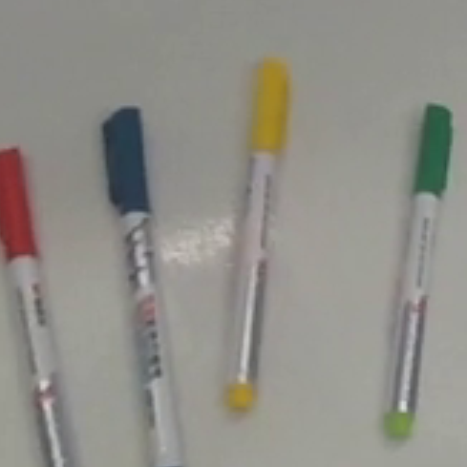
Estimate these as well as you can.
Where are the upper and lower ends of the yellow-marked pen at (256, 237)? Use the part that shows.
(274, 60) and (237, 410)
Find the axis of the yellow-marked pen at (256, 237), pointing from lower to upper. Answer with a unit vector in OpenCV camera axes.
[0.10, -0.90, 0.42]
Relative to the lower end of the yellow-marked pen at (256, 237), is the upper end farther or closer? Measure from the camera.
Farther.
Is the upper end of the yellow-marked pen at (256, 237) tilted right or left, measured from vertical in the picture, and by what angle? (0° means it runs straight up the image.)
Right by 6 degrees.
